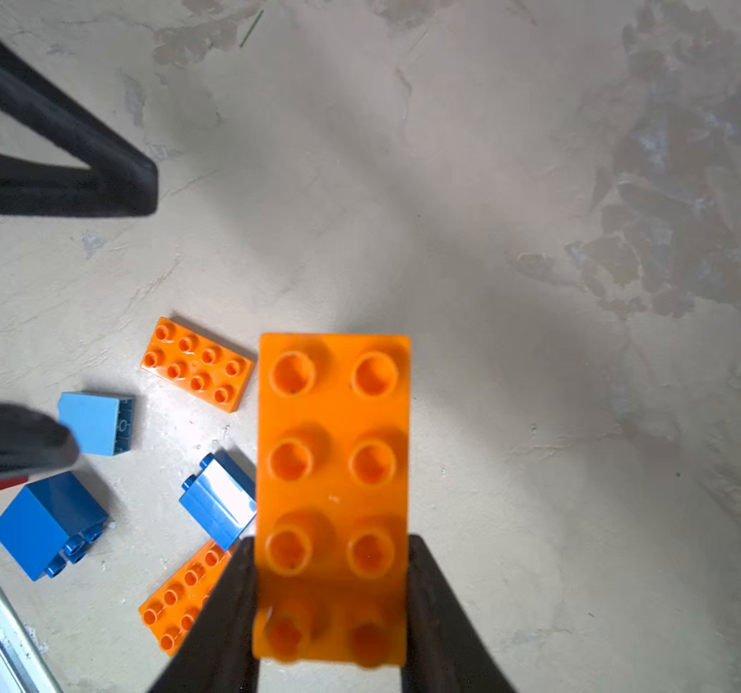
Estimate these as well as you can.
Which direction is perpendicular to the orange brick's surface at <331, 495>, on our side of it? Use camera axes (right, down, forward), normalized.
x=0.07, y=-0.11, z=-0.99
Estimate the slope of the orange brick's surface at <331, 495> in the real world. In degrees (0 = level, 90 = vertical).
6 deg.
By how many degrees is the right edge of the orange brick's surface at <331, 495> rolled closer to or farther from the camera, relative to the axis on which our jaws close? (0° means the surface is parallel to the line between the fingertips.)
2 deg closer to the camera.
